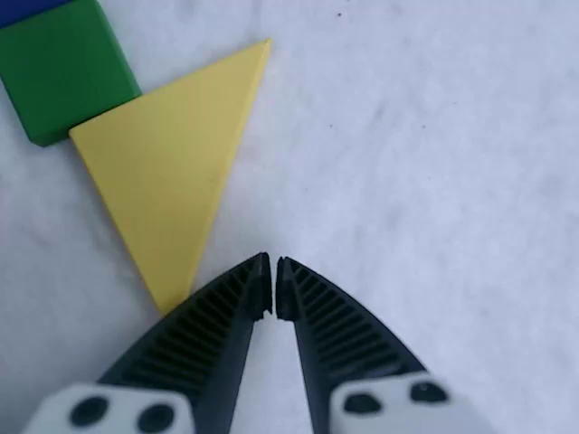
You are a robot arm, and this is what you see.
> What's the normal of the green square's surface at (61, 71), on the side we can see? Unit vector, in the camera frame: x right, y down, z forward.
(0.06, -0.10, -0.99)
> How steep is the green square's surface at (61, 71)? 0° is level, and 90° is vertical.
2 deg.
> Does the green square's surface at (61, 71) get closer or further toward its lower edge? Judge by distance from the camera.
Closer.
